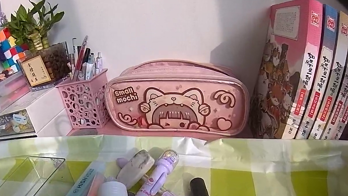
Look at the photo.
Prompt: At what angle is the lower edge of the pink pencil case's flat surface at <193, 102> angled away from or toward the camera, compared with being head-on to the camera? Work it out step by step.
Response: Normal (right, down, forward): [-0.04, 0.32, -0.95]
Result: away from the camera by 20°

